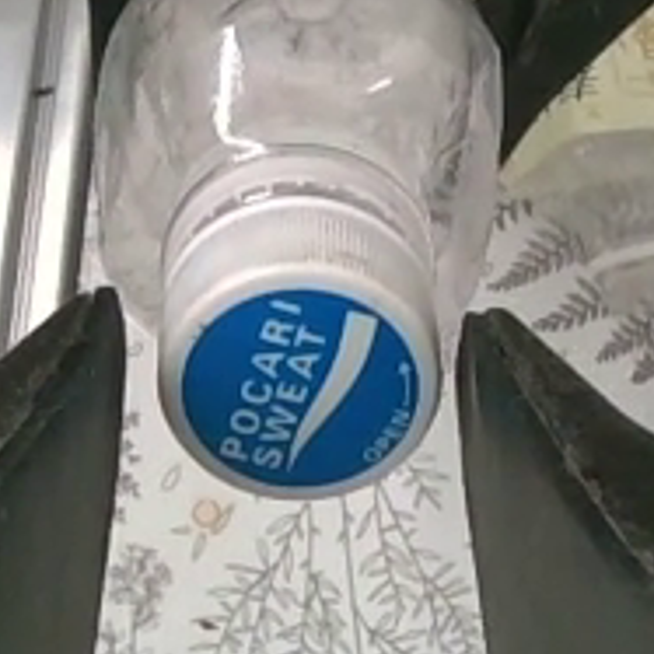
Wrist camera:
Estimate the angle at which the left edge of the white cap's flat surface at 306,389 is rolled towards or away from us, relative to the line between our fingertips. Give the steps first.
Normal (right, down, forward): x=0.05, y=0.53, z=-0.85
Line between the fingertips: x=1.00, y=0.00, z=0.01
Result: 2° towards us.

